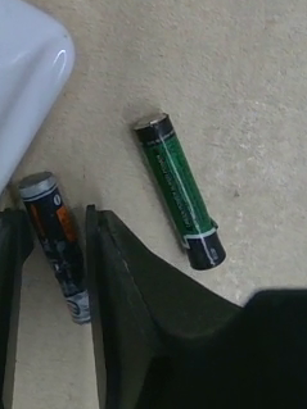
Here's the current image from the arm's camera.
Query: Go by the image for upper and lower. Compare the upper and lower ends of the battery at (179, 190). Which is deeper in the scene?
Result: lower
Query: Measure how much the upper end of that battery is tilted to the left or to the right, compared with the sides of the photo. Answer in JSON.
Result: {"direction": "left", "degrees": 22}
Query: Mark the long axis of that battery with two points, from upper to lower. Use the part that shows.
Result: (149, 116) and (211, 268)
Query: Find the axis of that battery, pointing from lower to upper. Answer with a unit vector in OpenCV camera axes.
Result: [-0.35, -0.87, -0.35]
